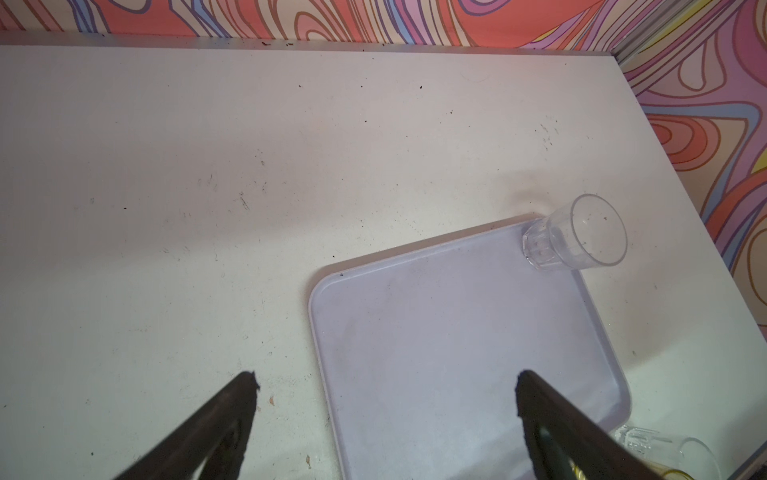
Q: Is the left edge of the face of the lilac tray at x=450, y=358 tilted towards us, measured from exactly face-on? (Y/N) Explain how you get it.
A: Normal (right, down, forward): (0.25, -0.27, -0.93)
Result: Y
